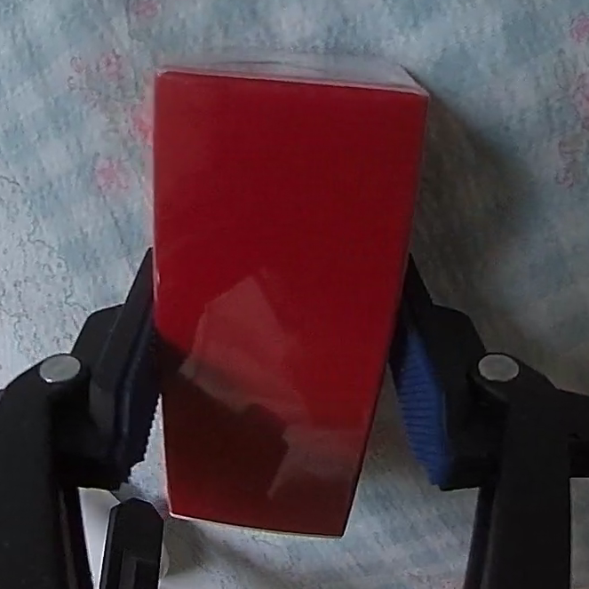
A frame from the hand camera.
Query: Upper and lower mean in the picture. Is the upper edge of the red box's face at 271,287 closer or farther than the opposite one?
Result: closer
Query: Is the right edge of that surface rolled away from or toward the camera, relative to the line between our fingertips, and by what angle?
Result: toward by 6 degrees
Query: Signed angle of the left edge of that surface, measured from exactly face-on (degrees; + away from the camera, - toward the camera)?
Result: 6
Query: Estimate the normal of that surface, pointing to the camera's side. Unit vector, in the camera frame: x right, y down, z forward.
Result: [-0.06, 0.46, -0.88]
